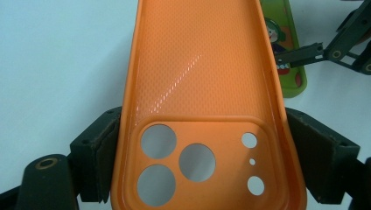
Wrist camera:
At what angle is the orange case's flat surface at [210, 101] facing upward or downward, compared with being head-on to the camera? 22° up
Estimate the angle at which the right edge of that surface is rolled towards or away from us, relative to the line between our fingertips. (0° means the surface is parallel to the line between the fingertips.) 3° away
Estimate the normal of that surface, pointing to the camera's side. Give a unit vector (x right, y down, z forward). (0.06, -0.36, -0.93)
